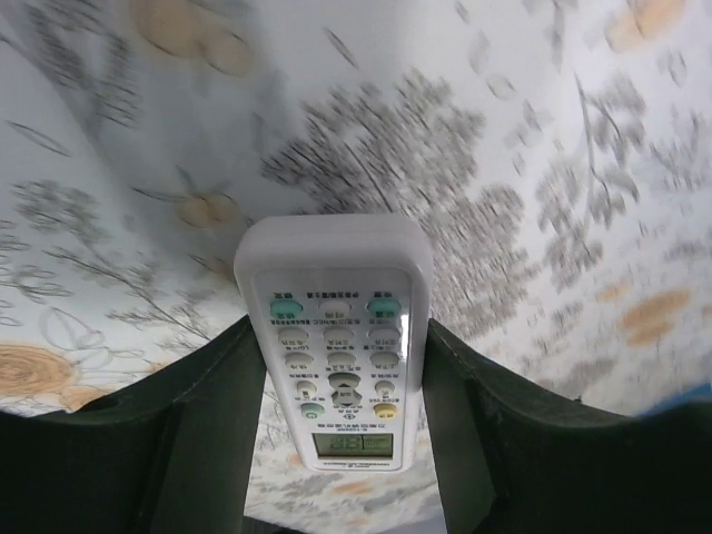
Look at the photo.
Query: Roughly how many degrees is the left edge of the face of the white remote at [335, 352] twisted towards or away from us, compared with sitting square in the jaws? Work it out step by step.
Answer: Normal (right, down, forward): [-0.01, 0.70, -0.72]
Line between the fingertips: [1.00, 0.00, 0.02]
Result: away by 1 deg
